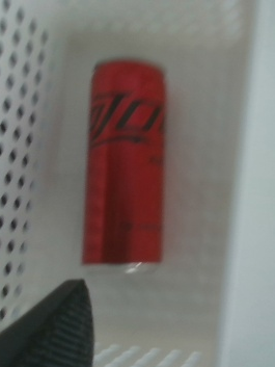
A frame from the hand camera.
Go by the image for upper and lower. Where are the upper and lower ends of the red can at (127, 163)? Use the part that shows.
(131, 59) and (123, 264)
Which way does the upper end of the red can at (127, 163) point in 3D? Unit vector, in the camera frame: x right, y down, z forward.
[0.04, -0.99, 0.10]
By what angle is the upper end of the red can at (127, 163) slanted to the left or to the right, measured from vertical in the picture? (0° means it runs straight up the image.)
to the right by 2 deg
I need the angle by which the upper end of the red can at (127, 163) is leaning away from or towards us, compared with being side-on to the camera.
away from us by 9 deg
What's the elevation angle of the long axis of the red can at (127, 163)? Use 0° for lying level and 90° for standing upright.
4 deg
